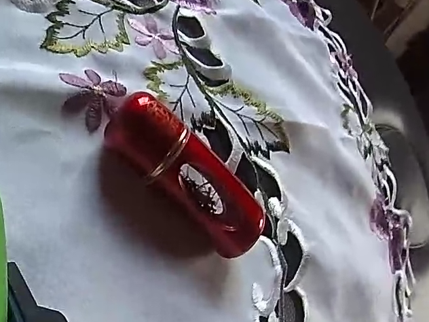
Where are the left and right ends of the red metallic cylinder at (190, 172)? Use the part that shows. (120, 106) and (255, 241)
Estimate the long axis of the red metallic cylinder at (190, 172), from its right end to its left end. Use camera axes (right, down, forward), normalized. x=-0.71, y=-0.64, z=-0.28
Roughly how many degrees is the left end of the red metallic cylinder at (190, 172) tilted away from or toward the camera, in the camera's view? 16 degrees toward the camera
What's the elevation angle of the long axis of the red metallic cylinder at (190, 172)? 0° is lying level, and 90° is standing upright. 0 degrees
